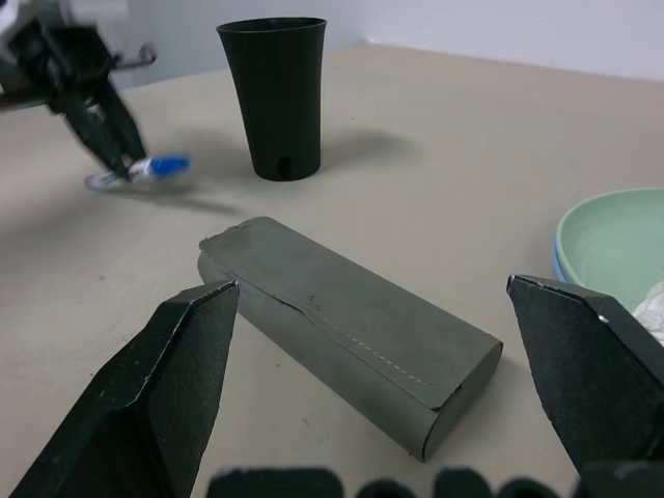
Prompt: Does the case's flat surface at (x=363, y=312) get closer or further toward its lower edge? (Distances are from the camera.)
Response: closer

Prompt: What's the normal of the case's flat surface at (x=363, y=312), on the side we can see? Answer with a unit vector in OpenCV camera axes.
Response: [-0.05, -0.81, -0.58]

